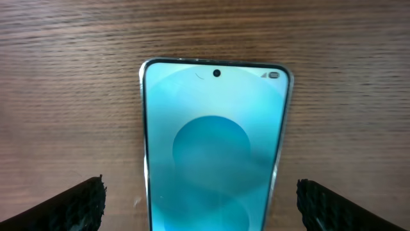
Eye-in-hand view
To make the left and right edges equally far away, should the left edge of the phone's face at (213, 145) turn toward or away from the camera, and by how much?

Turn it 2 degrees away from the camera.

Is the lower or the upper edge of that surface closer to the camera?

The upper edge.

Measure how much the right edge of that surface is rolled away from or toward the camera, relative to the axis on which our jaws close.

0 degrees.

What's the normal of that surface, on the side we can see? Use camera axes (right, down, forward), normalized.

[0.00, 0.30, -0.95]

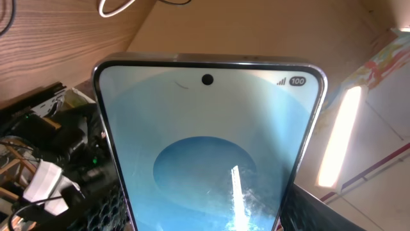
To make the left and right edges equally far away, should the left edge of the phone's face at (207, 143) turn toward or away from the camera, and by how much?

Turn it 1 degree toward the camera.

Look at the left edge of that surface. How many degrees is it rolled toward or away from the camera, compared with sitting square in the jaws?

1 degree away from the camera.

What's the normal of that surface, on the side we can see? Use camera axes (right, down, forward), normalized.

[-0.03, 0.48, -0.88]

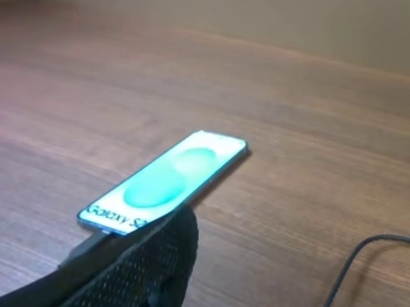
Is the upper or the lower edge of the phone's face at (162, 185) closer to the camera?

The lower edge.

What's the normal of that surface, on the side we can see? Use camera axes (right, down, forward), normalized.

[-0.14, -0.83, -0.54]

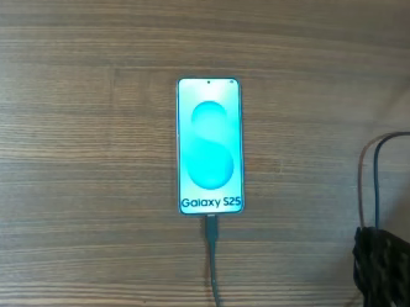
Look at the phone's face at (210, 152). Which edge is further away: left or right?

The right edge.

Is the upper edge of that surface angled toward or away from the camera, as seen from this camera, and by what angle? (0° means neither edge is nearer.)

0 degrees.

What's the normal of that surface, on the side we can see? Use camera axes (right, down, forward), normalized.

[0.20, 0.00, -0.98]

